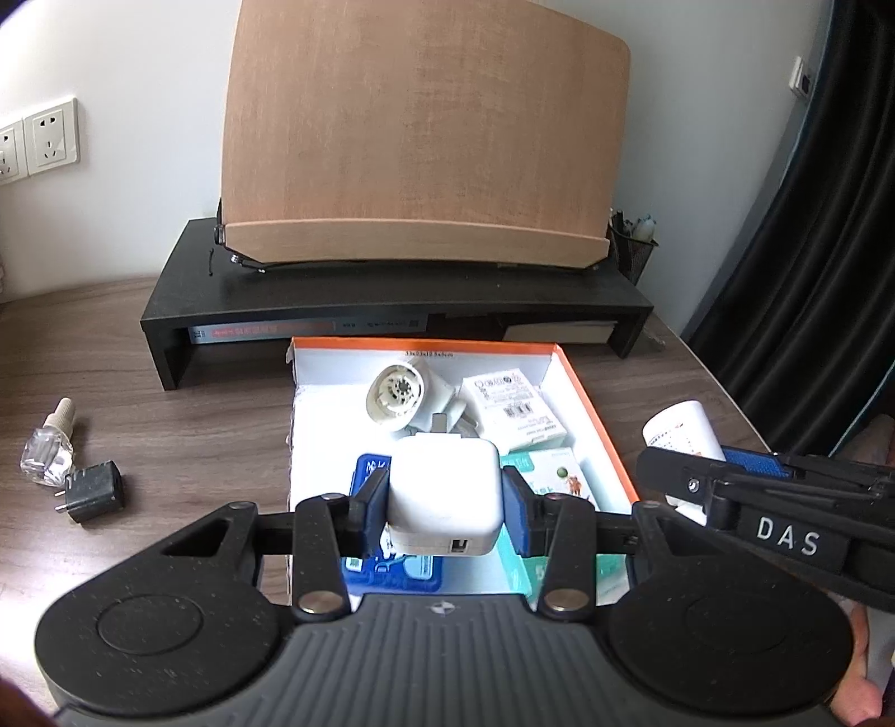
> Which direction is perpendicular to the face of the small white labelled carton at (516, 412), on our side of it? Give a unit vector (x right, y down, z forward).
[0.22, -0.74, -0.64]
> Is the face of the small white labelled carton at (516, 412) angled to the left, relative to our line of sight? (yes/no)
No
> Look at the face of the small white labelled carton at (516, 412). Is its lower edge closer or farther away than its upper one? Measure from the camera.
Closer
